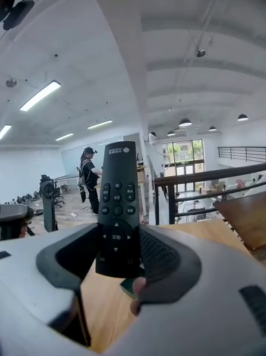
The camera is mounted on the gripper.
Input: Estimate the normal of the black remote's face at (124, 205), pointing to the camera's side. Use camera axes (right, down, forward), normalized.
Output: (0.01, -0.35, -0.94)
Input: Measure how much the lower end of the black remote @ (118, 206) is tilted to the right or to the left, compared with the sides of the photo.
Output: 0 degrees
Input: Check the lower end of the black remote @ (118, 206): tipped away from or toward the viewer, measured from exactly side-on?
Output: toward the viewer
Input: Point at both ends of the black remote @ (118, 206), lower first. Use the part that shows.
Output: (118, 277) and (119, 141)
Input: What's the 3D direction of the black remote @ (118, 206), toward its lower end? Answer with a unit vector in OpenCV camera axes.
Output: (0.04, 0.93, -0.36)
